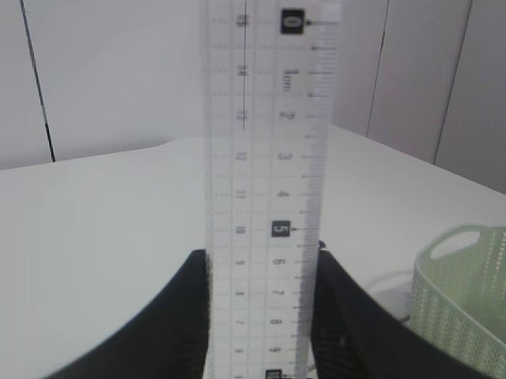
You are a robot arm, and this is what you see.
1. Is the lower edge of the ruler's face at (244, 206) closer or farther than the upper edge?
farther
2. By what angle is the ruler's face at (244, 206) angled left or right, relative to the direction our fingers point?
left by 4 deg
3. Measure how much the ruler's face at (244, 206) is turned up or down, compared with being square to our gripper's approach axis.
0 deg
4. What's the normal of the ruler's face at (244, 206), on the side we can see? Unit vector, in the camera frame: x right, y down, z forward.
(-0.08, 0.39, -0.92)
